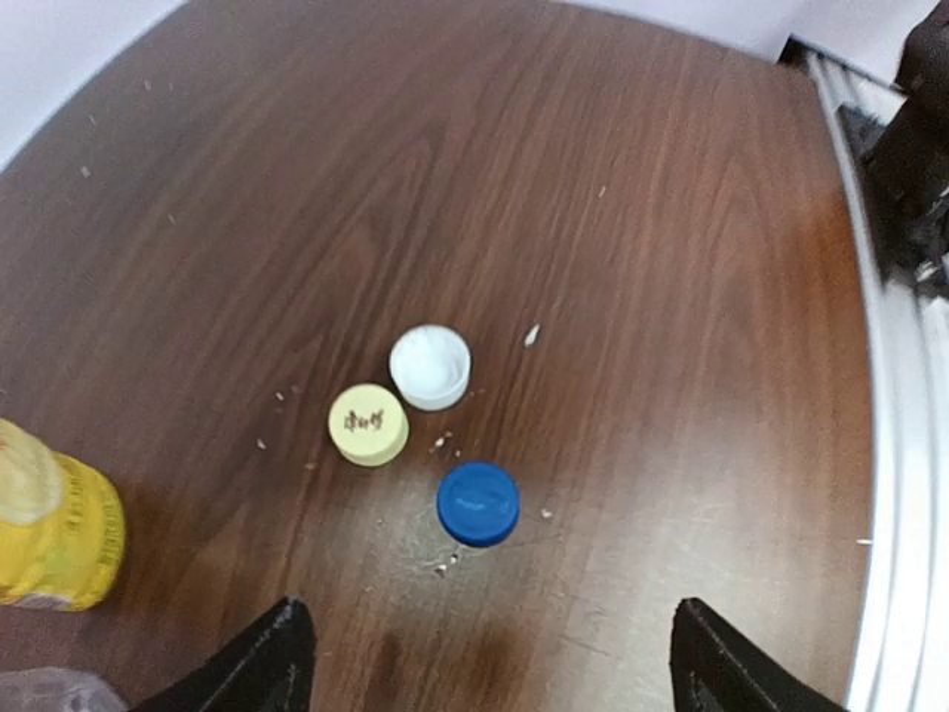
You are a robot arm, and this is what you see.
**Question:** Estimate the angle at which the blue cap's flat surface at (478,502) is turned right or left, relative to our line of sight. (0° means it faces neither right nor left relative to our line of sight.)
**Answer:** left by 2°

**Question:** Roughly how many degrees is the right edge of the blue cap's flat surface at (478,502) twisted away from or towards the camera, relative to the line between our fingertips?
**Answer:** 0°

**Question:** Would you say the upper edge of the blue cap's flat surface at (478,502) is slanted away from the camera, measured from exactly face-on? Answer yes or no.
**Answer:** yes

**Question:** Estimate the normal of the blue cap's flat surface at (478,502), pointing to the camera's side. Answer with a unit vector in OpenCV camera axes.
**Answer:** x=-0.04, y=-0.43, z=-0.90

